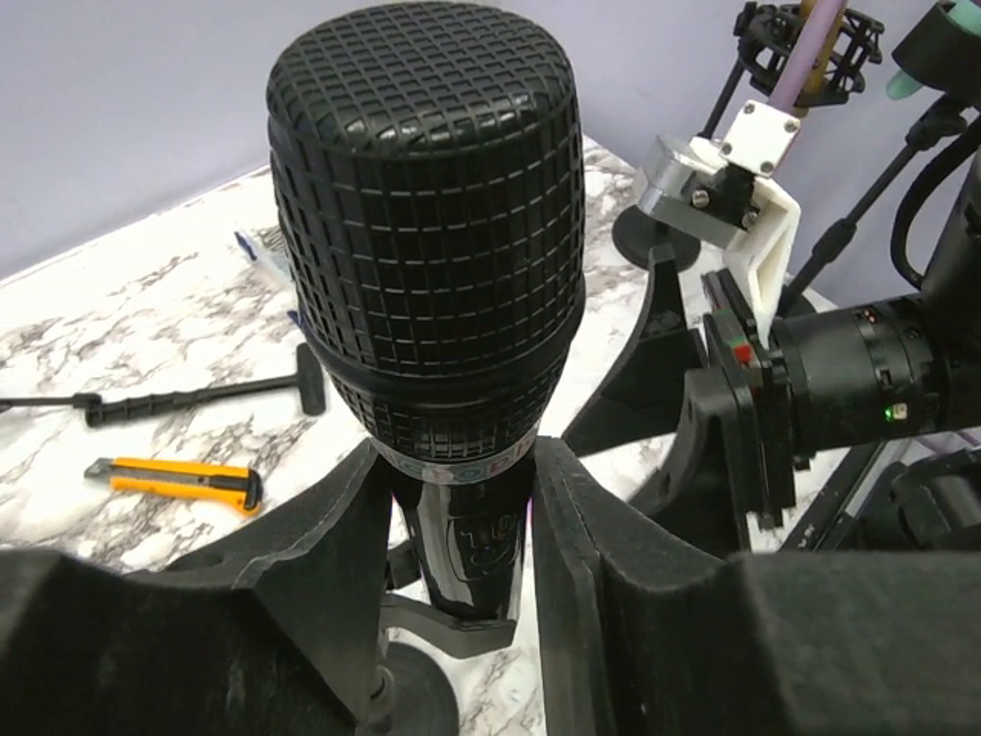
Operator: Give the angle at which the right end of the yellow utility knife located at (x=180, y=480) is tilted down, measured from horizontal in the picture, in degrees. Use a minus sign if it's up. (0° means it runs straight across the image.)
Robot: 7
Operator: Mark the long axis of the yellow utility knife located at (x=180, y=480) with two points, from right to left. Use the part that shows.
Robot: (x=263, y=490) and (x=86, y=468)
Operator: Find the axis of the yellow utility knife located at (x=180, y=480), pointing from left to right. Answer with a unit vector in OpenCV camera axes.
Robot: x=0.99, y=0.12, z=0.01
